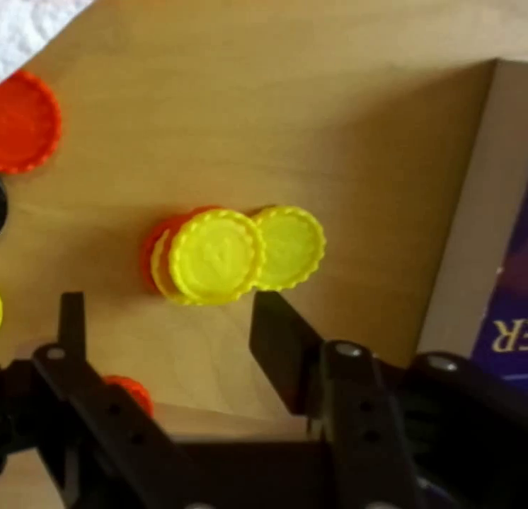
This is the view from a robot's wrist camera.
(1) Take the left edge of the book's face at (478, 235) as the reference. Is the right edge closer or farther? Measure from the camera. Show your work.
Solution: Normal (right, down, forward): (-0.96, 0.02, -0.28)
Result: closer
